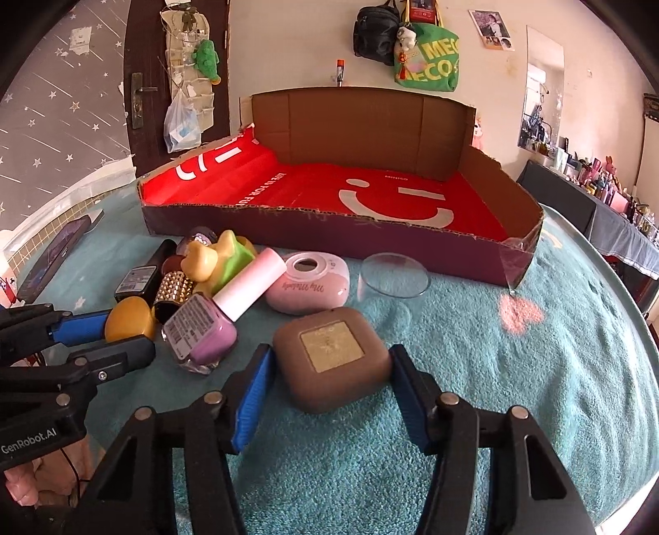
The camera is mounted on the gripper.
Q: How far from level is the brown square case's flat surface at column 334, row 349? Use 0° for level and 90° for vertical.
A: 2 degrees
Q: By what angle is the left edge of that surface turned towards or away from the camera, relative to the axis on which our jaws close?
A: Away by 1 degree
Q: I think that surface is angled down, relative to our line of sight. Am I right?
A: Nope
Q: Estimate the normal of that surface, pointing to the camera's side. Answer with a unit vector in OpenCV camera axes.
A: (-0.01, -0.79, -0.62)
